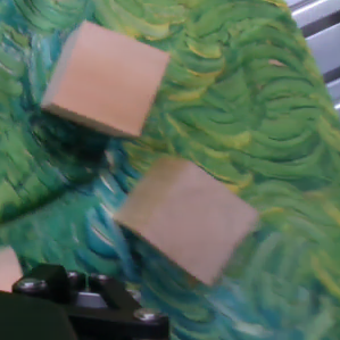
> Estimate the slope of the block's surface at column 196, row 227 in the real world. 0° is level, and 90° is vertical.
1°.
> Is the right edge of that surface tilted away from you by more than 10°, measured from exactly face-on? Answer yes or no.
Yes.
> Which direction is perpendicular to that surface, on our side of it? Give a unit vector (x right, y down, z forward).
x=0.36, y=0.04, z=-0.93
